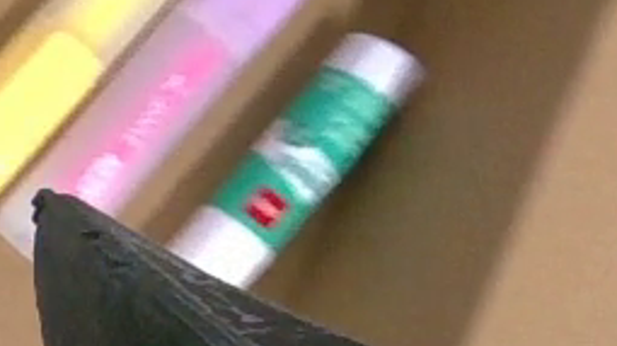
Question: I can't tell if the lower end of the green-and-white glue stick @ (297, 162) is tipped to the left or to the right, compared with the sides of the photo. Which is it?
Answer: Left.

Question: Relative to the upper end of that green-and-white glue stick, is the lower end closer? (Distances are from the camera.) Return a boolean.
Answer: True

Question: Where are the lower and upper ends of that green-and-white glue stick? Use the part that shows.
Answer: (206, 275) and (394, 43)

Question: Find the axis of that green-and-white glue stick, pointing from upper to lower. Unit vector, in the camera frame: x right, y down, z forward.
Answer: (-0.58, 0.78, -0.25)

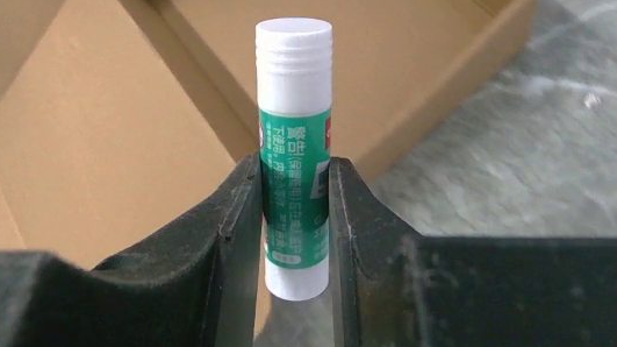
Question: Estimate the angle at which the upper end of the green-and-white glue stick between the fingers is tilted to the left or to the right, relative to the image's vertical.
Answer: 2 degrees left.

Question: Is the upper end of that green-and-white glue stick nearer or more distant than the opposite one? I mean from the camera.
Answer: Nearer.

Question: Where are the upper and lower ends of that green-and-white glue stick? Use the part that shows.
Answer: (290, 18) and (300, 300)

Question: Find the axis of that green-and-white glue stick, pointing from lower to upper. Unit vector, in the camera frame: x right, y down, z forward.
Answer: (-0.03, -0.89, -0.45)

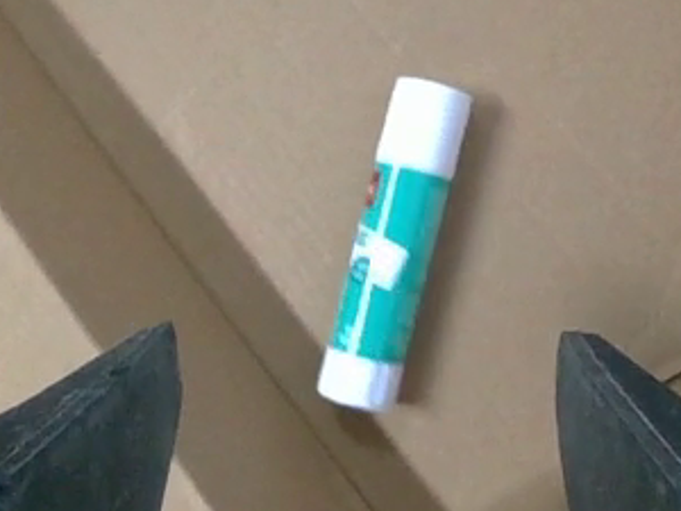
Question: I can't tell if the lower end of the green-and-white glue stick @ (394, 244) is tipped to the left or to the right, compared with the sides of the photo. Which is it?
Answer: Left.

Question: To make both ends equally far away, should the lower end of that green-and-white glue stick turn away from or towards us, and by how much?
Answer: Turn it 2 degrees towards us.

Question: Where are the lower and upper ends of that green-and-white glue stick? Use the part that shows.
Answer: (350, 406) and (438, 83)

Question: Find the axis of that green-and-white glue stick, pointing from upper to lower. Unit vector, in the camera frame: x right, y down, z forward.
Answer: (-0.26, 0.96, 0.06)

